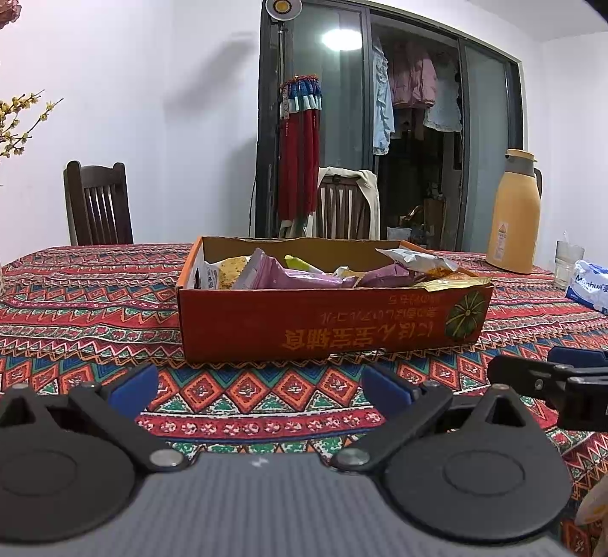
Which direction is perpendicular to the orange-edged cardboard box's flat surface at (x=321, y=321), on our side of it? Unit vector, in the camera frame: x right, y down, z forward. (0.22, 0.38, -0.90)
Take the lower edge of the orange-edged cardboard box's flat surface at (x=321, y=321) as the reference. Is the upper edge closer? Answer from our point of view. Yes.
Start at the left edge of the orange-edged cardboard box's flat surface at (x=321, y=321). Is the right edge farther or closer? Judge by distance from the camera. Farther.
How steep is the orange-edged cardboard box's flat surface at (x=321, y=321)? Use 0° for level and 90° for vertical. 86 degrees.
